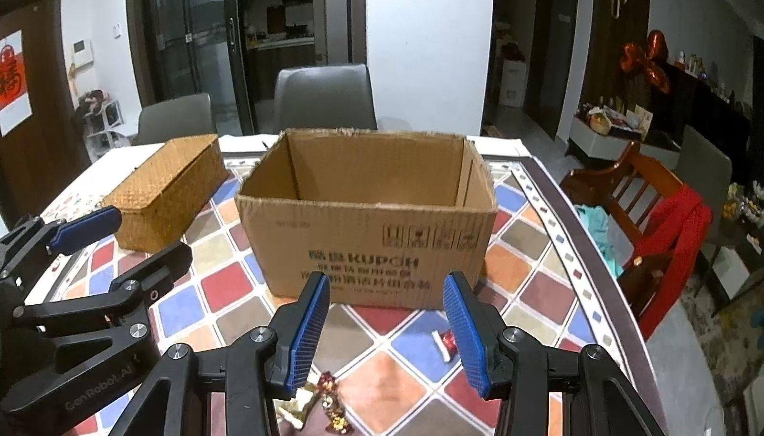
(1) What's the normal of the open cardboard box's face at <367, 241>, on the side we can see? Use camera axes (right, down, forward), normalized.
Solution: (-0.09, 0.65, -0.75)
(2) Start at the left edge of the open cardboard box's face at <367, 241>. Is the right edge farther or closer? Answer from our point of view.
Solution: closer
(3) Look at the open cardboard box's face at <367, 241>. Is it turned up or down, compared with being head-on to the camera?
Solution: down
